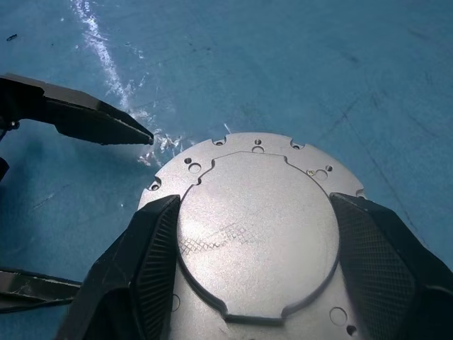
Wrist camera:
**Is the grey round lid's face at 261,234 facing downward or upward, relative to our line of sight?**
upward

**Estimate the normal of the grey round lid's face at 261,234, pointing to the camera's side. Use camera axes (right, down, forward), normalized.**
[-0.02, -0.58, -0.82]

